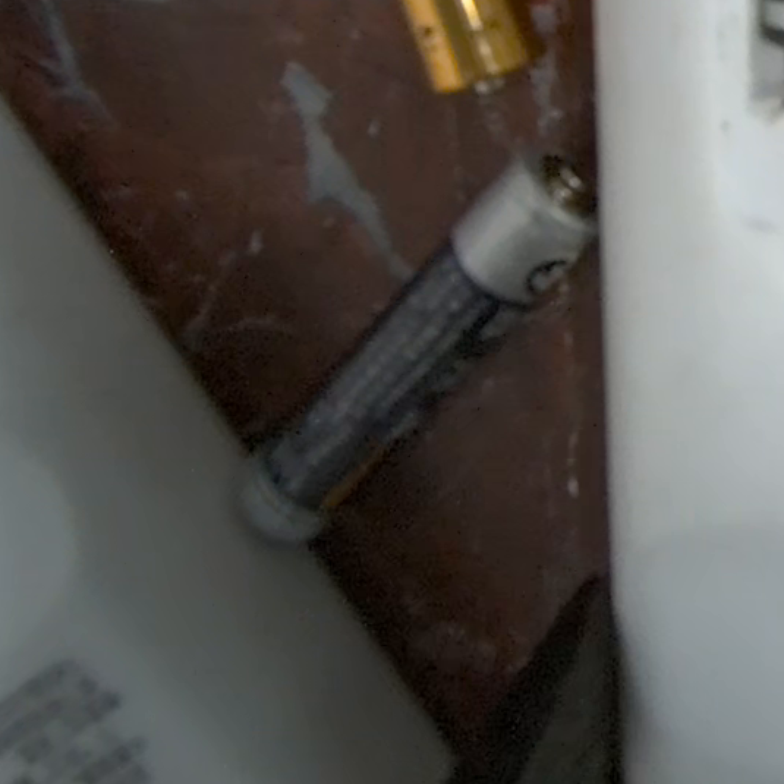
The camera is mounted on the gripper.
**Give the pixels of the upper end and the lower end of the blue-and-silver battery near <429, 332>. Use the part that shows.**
<575, 169> and <255, 529>

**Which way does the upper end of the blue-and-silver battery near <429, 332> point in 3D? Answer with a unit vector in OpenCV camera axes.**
[0.51, -0.58, -0.63]

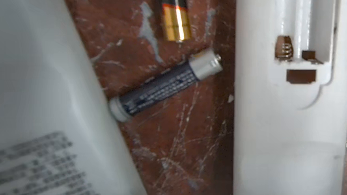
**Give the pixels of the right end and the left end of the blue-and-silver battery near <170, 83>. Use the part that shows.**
<219, 56> and <112, 114>

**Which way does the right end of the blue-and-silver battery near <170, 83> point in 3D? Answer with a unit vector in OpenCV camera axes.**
[0.84, -0.46, -0.28]

